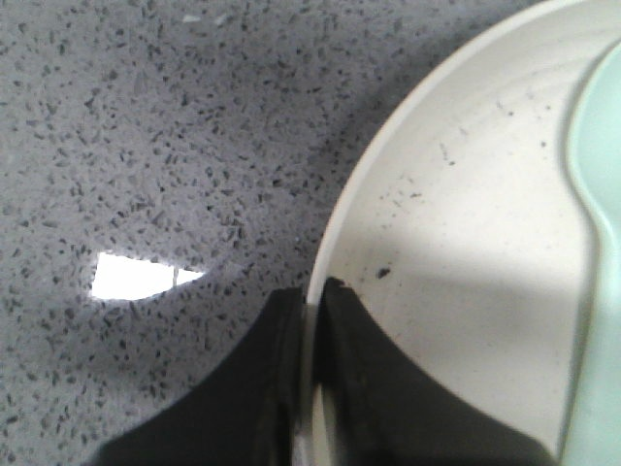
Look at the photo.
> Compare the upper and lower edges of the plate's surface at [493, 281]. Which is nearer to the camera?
Upper.
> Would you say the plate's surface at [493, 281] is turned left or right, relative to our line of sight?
Right.
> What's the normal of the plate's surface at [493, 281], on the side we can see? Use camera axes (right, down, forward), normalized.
x=0.08, y=0.16, z=-0.98
